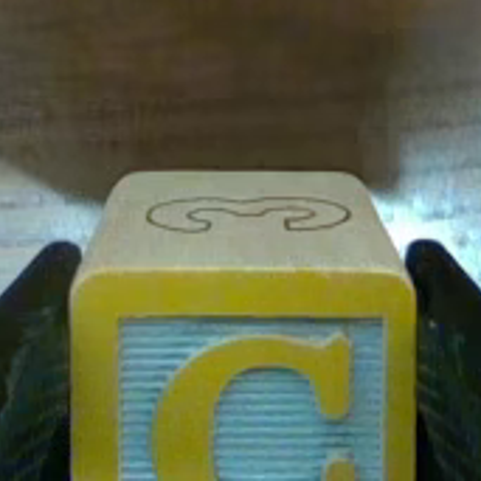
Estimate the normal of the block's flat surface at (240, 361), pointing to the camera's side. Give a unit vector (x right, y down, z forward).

(0.03, 0.31, -0.95)

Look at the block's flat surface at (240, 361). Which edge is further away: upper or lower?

the lower edge

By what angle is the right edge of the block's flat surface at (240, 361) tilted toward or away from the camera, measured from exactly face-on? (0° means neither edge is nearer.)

away from the camera by 2°

